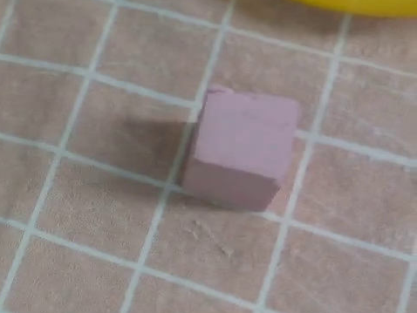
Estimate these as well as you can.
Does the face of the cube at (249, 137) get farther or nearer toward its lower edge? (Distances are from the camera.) nearer
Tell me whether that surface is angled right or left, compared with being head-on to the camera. right
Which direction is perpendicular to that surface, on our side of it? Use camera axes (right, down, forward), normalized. x=0.16, y=-0.40, z=-0.90
